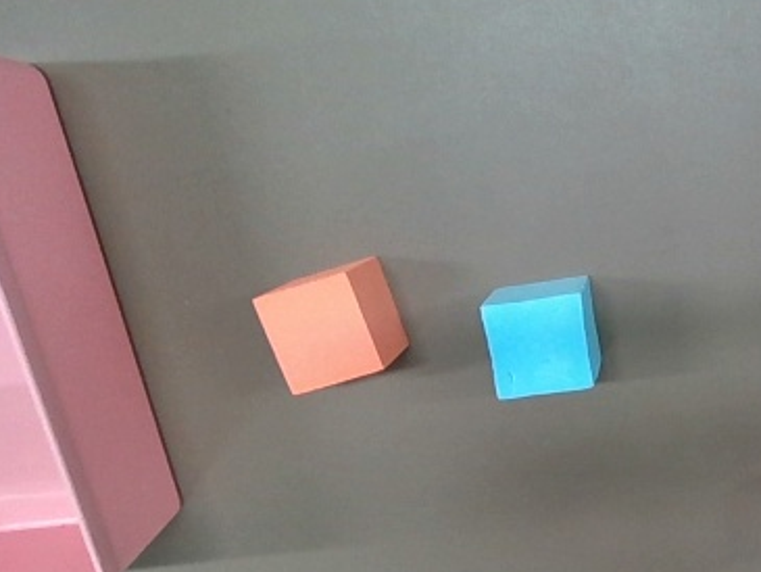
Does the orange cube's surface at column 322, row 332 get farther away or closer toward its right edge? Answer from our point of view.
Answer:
Closer.
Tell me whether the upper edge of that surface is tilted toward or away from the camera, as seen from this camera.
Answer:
Toward the camera.
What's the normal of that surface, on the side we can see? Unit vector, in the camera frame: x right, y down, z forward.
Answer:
(-0.26, 0.17, -0.95)
